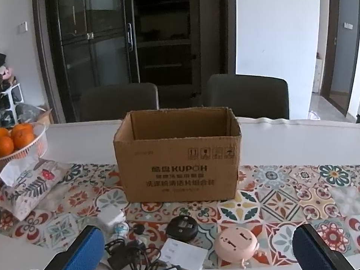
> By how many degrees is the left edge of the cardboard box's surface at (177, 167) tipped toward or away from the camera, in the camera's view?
4° away from the camera
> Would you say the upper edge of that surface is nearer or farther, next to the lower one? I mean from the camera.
Nearer
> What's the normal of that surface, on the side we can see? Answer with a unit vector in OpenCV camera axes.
x=-0.05, y=0.49, z=-0.87
